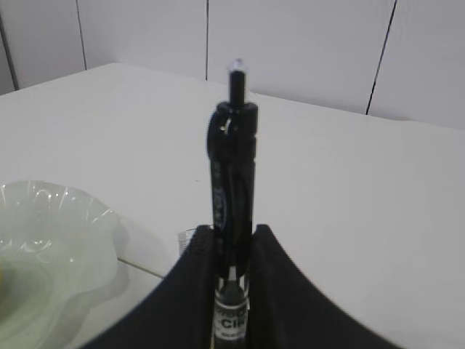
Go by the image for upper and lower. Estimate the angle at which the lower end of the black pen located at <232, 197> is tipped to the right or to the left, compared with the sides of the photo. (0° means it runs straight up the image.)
0 deg
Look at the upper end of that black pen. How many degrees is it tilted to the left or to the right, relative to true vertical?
2 deg left
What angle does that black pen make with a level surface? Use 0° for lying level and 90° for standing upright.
82 deg
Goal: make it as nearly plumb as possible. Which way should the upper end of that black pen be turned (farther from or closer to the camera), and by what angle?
turn it 7 deg closer to the camera
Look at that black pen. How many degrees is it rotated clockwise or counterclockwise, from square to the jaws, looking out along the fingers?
0 deg
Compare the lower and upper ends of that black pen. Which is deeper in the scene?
lower
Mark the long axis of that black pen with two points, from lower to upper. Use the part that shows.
<231, 348> and <234, 59>
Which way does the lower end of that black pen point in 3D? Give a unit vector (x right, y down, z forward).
[-0.01, 0.92, 0.40]
